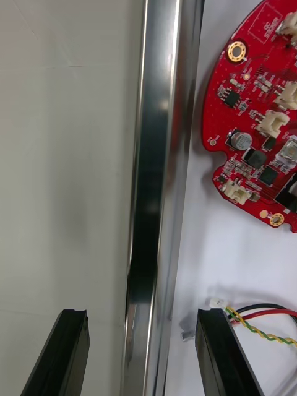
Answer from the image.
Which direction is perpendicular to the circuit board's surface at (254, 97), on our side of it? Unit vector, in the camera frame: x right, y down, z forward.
x=0.02, y=0.35, z=-0.94

